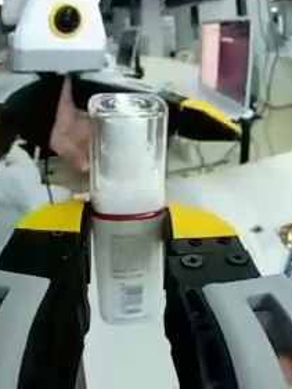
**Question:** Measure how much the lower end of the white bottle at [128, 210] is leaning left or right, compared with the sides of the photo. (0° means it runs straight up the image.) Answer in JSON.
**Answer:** {"direction": "right", "degrees": 1}

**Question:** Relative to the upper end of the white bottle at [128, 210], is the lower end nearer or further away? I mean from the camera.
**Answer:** further away

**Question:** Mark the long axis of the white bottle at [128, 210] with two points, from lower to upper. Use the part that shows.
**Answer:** [131, 323] and [126, 94]

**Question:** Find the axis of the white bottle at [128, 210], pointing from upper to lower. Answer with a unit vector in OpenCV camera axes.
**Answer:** [0.00, 0.90, 0.43]

